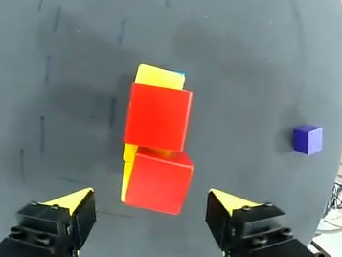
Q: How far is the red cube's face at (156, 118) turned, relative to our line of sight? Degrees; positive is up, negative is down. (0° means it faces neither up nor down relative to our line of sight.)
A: -2
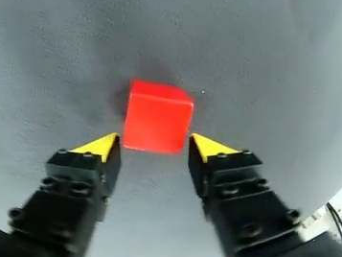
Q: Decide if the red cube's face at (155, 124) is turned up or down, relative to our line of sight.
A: Down
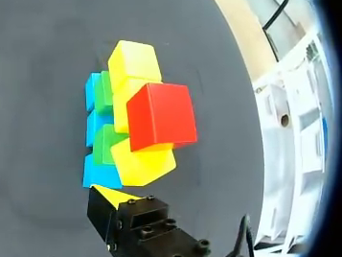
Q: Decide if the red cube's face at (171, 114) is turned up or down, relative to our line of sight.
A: Up
